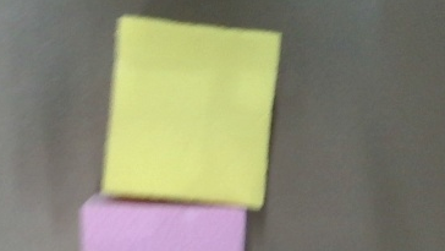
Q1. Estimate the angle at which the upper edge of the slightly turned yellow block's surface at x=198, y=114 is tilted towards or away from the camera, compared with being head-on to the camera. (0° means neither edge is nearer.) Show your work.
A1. Normal (right, down, forward): [0.23, -0.07, -0.97]
Result: Away from the camera by 5 deg

